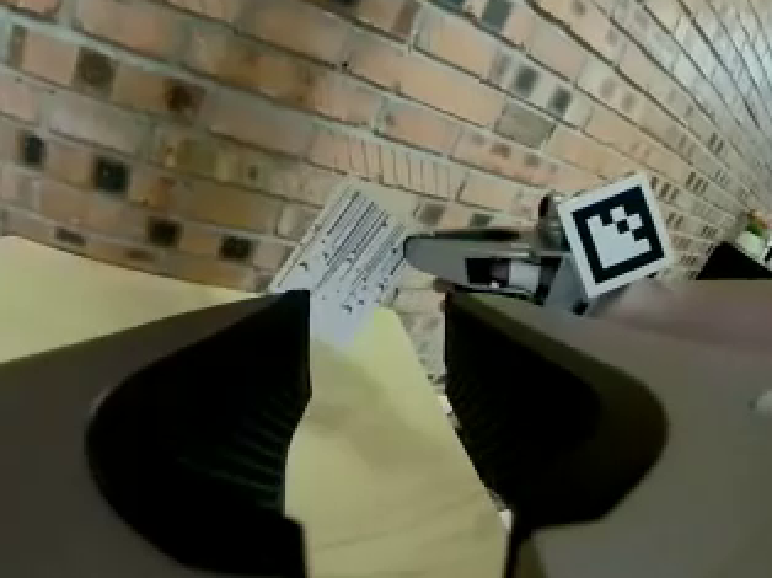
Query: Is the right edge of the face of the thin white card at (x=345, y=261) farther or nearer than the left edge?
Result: nearer
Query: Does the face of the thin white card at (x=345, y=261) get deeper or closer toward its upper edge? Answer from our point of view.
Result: closer
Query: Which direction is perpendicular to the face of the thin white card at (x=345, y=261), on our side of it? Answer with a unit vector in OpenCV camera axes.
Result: (-0.18, 0.33, -0.93)
